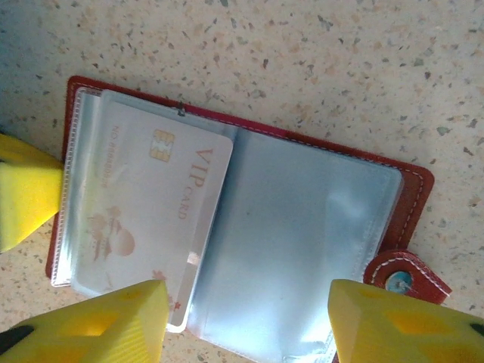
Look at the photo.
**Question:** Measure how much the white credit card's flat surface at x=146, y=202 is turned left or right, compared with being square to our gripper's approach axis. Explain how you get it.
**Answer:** Normal (right, down, forward): (-0.22, 0.16, -0.96)
Fingers: (0.01, -0.43, 0.90)
Result: Left by 13 degrees

